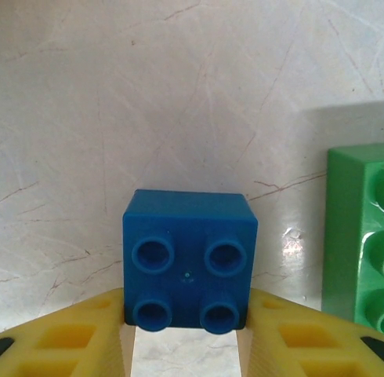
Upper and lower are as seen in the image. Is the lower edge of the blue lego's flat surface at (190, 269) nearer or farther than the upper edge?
farther
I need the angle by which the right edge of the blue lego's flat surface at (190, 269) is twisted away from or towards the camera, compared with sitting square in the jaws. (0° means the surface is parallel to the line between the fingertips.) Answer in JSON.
{"direction": "away", "degrees": 1}
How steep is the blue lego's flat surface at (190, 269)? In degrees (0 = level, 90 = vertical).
4°
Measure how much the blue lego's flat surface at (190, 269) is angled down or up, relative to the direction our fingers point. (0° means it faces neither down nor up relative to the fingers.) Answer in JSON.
{"direction": "up", "degrees": 13}
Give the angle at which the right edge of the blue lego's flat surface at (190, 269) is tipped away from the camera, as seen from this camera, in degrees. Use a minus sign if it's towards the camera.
2
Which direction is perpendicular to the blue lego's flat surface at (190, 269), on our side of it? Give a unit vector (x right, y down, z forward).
[0.04, 0.22, -0.97]
